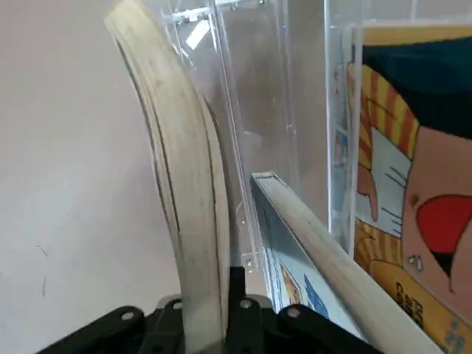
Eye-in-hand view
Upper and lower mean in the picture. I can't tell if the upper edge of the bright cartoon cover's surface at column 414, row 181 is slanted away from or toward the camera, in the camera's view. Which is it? toward
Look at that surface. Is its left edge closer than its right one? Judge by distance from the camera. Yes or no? no
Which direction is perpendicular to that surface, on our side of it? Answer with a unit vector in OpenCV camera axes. x=-0.97, y=0.22, z=-0.09
